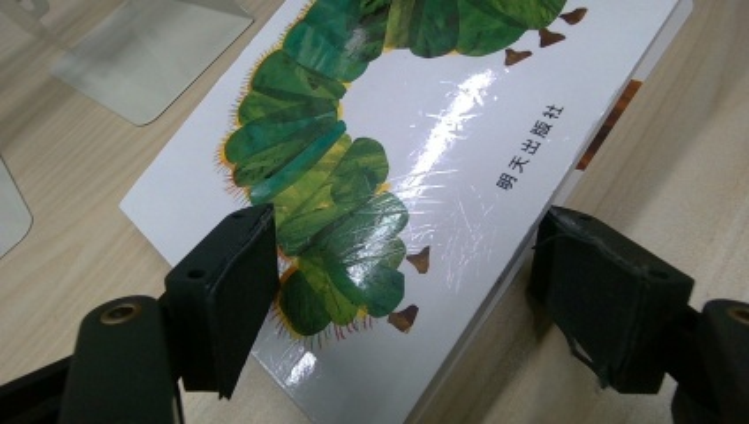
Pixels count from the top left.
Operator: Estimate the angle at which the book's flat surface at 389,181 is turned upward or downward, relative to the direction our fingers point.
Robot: Upward by 41°.
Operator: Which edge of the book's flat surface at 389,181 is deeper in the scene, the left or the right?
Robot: The left edge.
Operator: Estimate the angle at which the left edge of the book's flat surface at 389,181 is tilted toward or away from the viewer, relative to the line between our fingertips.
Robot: Away from the viewer by 18°.
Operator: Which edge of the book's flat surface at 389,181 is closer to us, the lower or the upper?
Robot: The lower edge.
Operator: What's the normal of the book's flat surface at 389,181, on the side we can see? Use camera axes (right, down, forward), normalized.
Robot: x=-0.31, y=-0.37, z=-0.87
